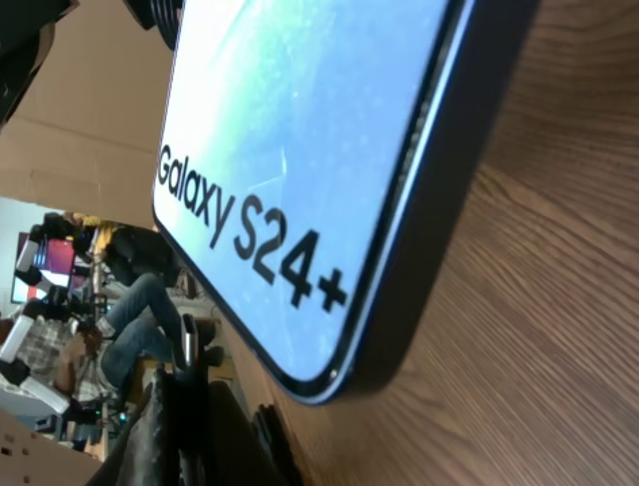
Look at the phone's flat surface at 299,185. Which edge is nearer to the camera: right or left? The right edge.
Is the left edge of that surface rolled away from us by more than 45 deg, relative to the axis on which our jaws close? Yes.
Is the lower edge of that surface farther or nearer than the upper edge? Nearer.
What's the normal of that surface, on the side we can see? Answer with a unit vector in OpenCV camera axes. x=-0.77, y=-0.10, z=-0.63
